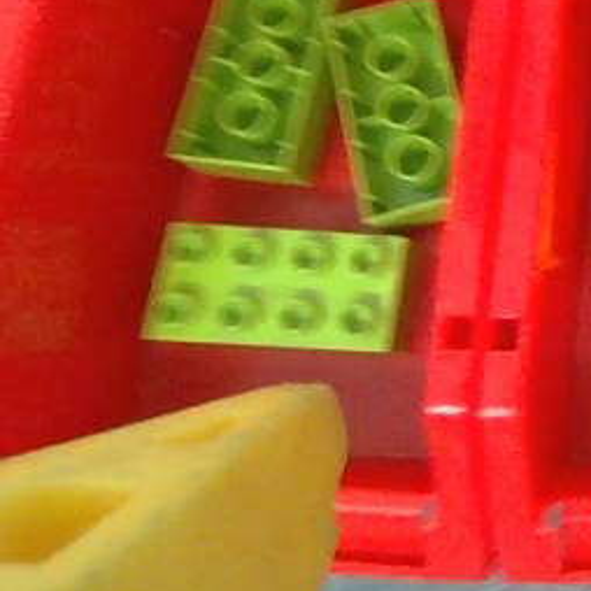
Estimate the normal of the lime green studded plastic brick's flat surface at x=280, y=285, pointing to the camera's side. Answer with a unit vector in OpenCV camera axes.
[-0.36, -0.10, -0.93]

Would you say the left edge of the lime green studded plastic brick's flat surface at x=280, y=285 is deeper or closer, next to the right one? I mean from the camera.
Deeper

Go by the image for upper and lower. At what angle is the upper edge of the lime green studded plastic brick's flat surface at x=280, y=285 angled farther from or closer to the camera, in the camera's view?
7 degrees farther

